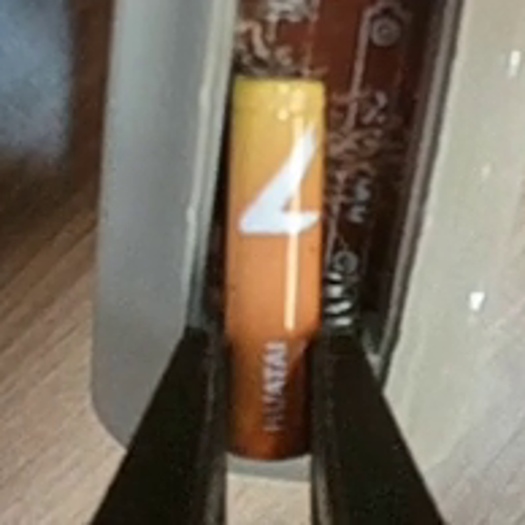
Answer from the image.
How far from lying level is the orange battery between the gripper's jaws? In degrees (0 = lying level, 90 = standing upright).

6 degrees

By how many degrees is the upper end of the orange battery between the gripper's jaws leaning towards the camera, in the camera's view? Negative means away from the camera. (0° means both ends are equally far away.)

17

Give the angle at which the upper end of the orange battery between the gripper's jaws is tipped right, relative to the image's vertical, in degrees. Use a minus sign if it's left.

2

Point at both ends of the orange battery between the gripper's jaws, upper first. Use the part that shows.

(278, 78) and (267, 459)

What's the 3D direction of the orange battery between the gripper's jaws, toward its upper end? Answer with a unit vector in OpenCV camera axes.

[0.02, -0.96, -0.27]

